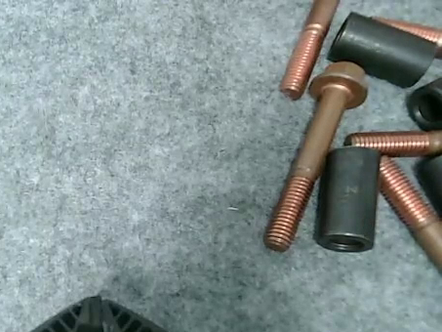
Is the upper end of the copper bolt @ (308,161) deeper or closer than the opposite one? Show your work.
Ends: upper (349,62); lower (272,249)
Axis, lower to upper (right, down, forward): (0.36, -0.84, 0.40)
Result: Deeper.
